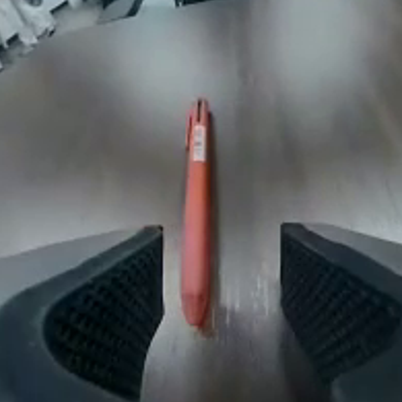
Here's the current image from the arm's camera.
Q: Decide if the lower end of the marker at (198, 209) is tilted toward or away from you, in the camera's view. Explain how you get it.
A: Ends: lower (196, 330); upper (201, 97)
Axis, upper to lower (right, down, forward): [-0.01, 0.79, -0.61]
Result: Toward.
